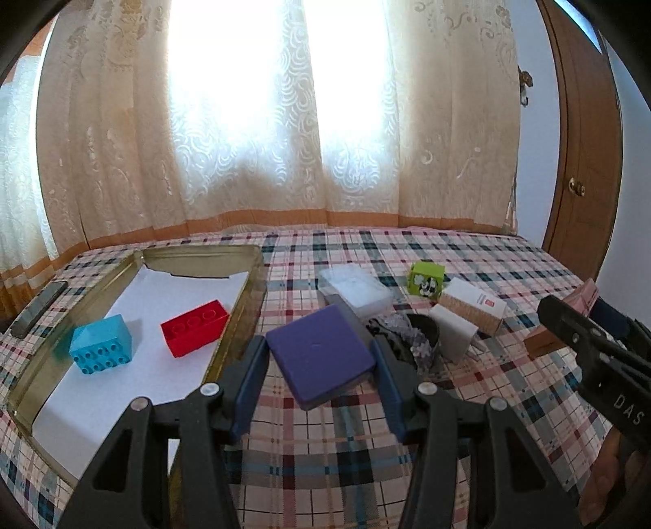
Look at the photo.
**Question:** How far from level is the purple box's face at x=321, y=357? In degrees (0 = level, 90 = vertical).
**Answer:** 15 deg

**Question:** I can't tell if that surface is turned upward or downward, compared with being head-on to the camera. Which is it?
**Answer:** Up

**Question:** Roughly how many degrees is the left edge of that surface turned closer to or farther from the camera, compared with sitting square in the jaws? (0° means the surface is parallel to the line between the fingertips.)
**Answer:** 2 deg farther

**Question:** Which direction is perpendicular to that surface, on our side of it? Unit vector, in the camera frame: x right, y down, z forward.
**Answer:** [0.00, -0.71, -0.70]

